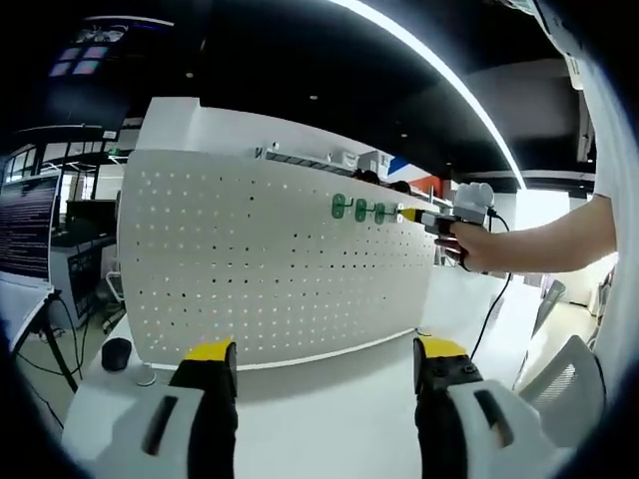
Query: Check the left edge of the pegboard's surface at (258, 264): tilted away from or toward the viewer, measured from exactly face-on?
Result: toward the viewer
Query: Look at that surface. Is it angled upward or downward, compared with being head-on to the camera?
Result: downward
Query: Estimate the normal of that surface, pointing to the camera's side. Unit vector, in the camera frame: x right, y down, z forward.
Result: x=0.45, y=0.11, z=-0.88
